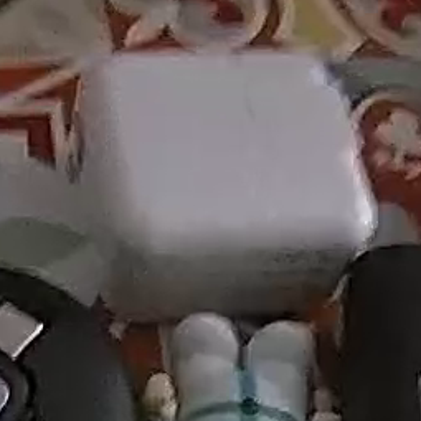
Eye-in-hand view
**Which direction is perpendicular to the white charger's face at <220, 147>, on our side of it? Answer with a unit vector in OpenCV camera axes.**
x=0.16, y=-0.57, z=-0.80

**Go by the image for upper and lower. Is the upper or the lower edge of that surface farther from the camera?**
upper

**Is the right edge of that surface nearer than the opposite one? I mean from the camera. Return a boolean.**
false

